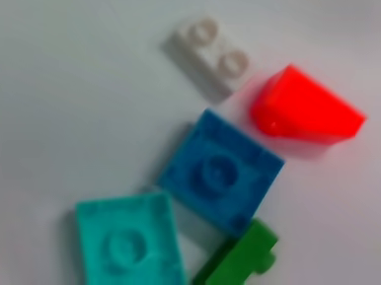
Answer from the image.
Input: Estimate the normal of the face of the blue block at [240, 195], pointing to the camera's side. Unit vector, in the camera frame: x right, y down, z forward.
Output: (0.22, -0.24, -0.95)
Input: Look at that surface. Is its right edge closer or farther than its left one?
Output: Farther.
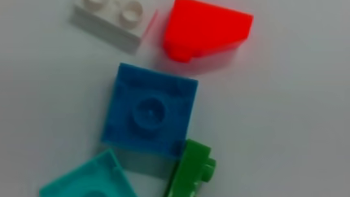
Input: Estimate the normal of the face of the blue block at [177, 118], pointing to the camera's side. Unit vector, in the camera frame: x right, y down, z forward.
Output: (0.05, -0.17, -0.98)
